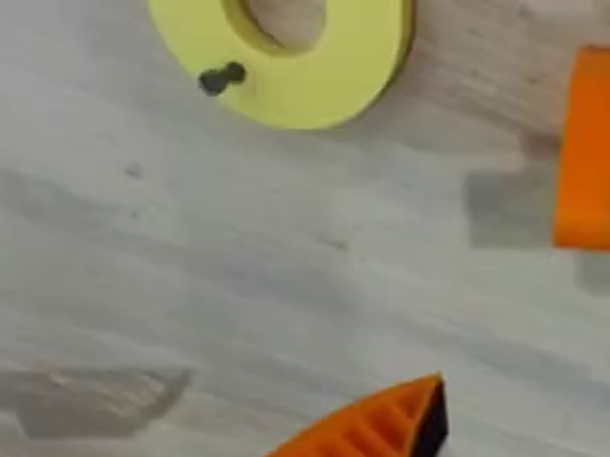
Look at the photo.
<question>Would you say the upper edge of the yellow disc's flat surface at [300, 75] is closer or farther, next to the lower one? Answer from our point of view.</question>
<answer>Closer</answer>
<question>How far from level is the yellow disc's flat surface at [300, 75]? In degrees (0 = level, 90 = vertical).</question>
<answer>0°</answer>
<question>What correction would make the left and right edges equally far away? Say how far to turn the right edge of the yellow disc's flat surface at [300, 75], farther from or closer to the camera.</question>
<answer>Turn it farther from the camera by 22°</answer>
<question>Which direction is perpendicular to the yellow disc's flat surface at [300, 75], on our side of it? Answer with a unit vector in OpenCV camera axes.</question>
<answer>x=-0.35, y=0.42, z=-0.84</answer>
